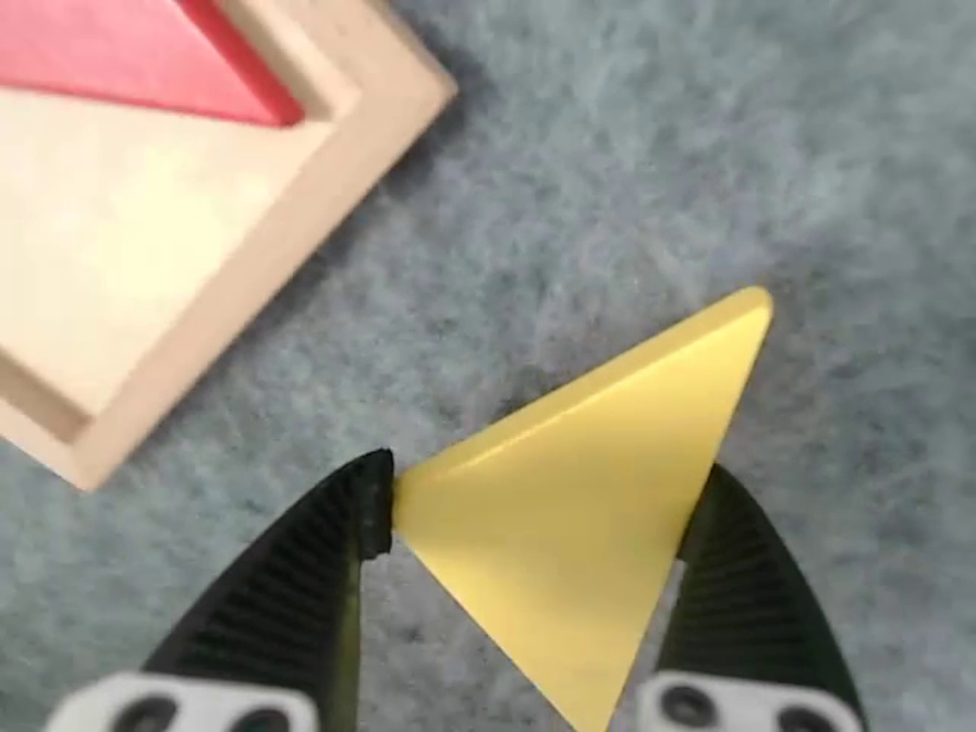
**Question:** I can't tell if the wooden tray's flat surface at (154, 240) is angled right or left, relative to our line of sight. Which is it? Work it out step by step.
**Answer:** Normal (right, down, forward): [-0.09, 0.51, -0.86]
Result: left

